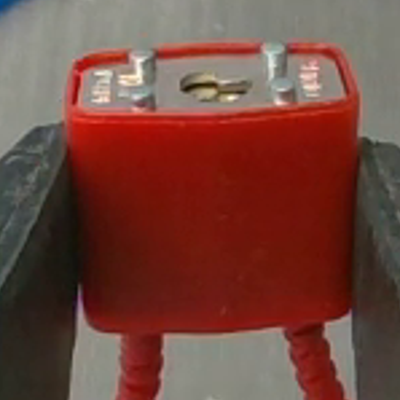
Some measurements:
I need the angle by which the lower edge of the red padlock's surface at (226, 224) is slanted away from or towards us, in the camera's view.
away by 28°

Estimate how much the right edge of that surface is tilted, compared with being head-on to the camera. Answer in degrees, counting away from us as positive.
4

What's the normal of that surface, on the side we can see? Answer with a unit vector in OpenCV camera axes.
x=0.03, y=0.46, z=-0.89

